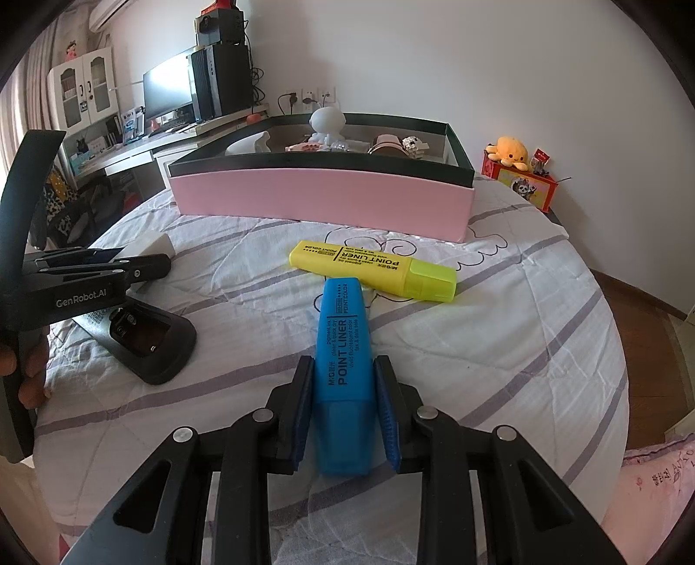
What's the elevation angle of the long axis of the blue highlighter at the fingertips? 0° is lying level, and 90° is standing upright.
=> 2 degrees
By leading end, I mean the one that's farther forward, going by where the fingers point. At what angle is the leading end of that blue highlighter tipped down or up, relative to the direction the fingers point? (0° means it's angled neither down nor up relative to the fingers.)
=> 29 degrees up
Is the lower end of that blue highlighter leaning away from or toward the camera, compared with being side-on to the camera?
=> toward
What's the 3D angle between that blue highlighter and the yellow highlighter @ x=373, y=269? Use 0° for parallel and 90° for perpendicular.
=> 63 degrees
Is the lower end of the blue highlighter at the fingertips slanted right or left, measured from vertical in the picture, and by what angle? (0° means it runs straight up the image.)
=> 2 degrees right
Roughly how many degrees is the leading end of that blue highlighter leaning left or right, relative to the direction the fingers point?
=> 2 degrees left
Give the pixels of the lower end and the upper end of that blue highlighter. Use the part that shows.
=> x=347, y=475 and x=339, y=278
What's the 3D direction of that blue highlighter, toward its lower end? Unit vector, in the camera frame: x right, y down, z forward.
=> (0.05, 0.65, -0.76)
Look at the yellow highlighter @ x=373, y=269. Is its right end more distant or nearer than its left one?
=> nearer
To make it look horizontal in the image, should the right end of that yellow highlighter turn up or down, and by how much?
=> turn it 13 degrees up
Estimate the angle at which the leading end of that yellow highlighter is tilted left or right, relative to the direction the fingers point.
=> 66 degrees left
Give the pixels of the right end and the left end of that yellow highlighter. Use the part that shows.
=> x=455, y=290 and x=290, y=250
